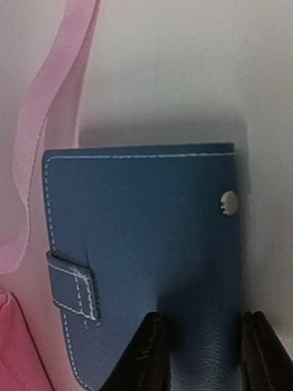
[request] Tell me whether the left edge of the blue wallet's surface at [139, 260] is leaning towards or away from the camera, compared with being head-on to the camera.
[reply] away from the camera
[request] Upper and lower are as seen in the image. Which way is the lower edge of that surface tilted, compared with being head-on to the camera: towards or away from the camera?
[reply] away from the camera
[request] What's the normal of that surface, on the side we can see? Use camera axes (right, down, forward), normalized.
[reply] [-0.63, 0.11, -0.77]
